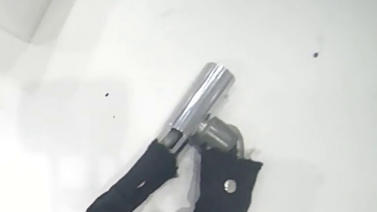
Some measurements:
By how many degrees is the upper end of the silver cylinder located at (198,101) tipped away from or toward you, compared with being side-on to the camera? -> 23 degrees away from me
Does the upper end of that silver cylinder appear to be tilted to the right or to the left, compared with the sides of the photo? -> to the right
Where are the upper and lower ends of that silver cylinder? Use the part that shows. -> (224,67) and (174,133)
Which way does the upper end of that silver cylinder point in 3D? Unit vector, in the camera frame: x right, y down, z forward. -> x=0.55, y=-0.75, z=0.36
